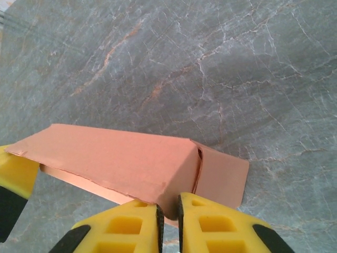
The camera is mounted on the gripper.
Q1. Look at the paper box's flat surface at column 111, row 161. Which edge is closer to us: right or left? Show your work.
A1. Normal (right, down, forward): x=-0.27, y=-0.81, z=-0.51
Result: The right edge

